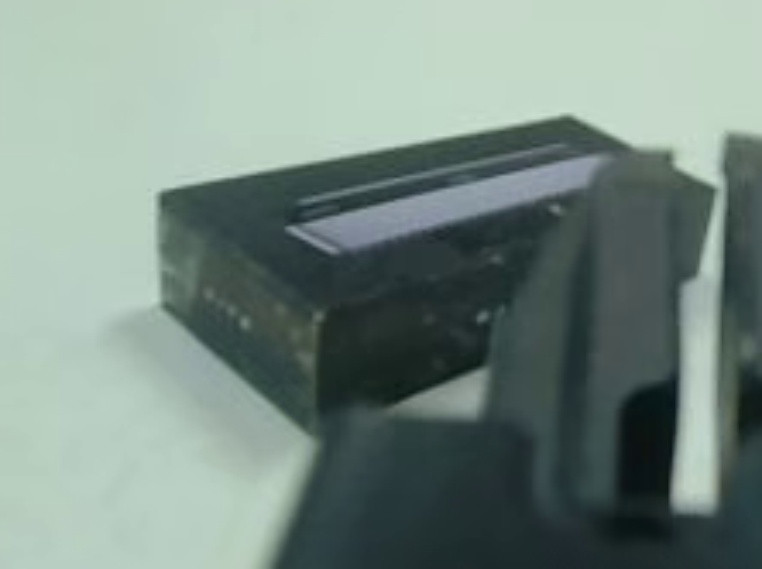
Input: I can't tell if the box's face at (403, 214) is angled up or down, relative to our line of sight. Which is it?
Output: Up.
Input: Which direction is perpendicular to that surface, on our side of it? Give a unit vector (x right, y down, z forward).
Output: [0.05, -0.85, -0.52]
